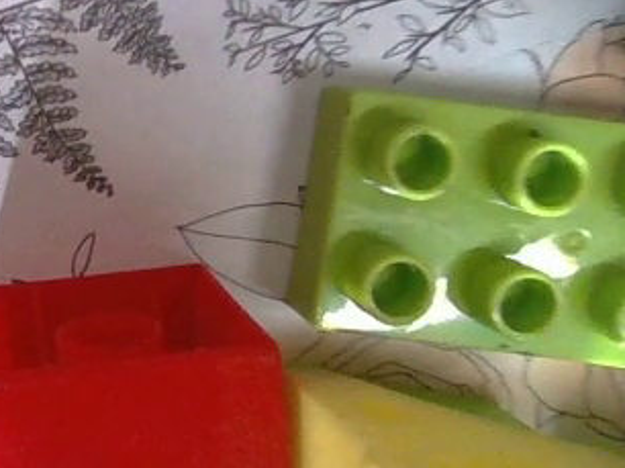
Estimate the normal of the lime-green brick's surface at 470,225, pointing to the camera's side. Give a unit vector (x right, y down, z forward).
[0.33, 0.22, -0.92]

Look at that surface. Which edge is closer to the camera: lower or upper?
upper

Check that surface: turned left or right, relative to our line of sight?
right

